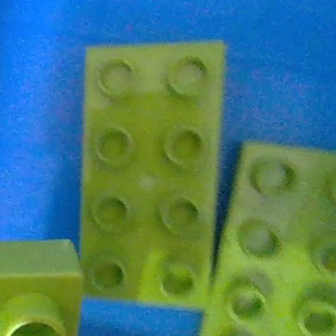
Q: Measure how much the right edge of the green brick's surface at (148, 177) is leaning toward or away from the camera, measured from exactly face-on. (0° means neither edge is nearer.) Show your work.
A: Normal (right, down, forward): (0.04, 0.07, -1.00)
Result: 0°.
